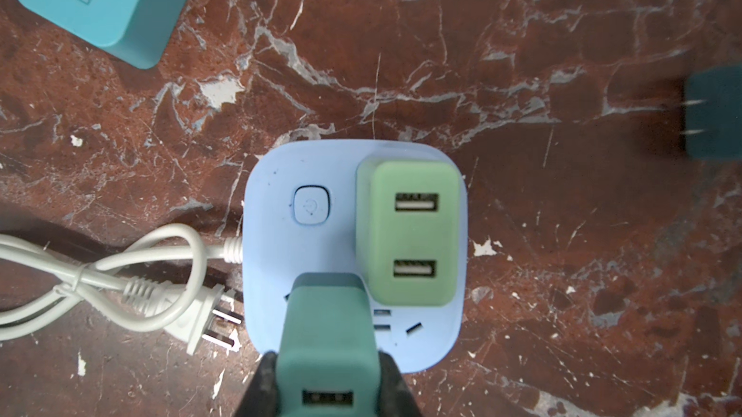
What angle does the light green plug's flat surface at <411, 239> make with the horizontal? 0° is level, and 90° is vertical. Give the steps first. Normal (right, down, forward): x=0.12, y=0.15, z=-0.98
Up: x=0.15, y=0.15, z=-0.98
Result: 2 degrees.
